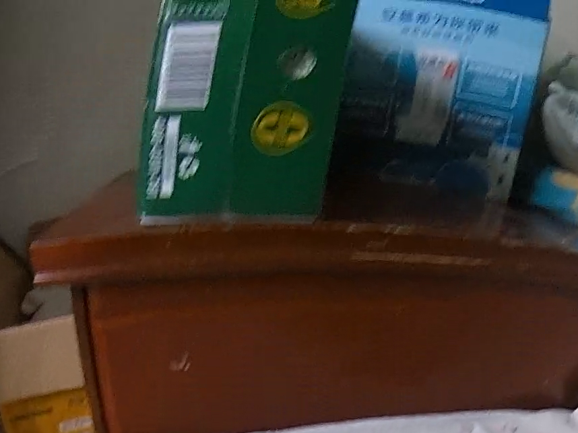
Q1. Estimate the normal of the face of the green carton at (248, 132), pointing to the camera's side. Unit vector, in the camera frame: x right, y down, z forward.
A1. x=0.06, y=0.19, z=-0.98

